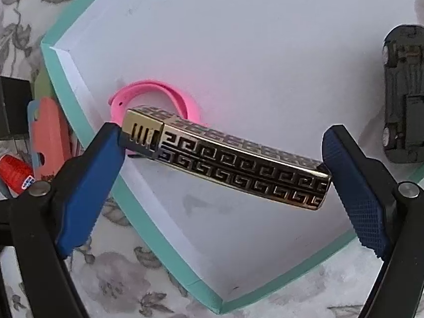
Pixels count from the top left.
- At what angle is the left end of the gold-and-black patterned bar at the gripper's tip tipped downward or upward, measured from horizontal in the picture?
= Up by 19 degrees.
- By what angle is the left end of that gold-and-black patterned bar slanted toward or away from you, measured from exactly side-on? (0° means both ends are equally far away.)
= Away by 1 degree.
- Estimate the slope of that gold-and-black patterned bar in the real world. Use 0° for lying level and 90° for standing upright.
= 11 degrees.
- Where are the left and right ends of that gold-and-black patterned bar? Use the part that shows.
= 123,119 and 328,192
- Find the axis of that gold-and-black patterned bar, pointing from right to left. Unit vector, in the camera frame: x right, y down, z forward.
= x=-0.94, y=-0.35, z=0.05
